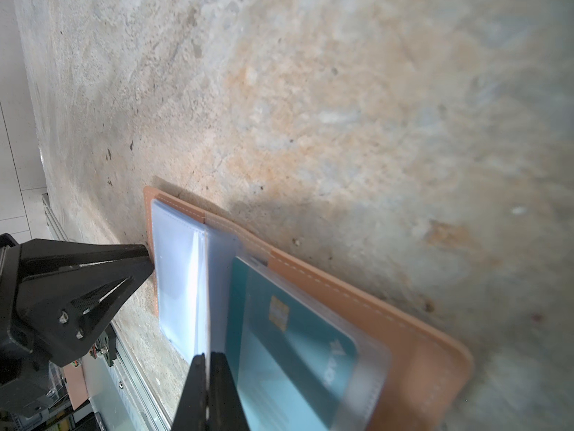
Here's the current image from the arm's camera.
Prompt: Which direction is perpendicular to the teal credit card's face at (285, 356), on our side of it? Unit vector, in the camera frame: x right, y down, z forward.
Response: [-0.53, 0.14, -0.84]

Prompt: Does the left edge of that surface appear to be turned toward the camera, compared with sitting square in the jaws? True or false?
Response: false

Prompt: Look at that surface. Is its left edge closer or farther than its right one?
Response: farther

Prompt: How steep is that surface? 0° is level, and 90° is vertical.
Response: 4°

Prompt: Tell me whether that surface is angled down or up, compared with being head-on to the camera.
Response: down

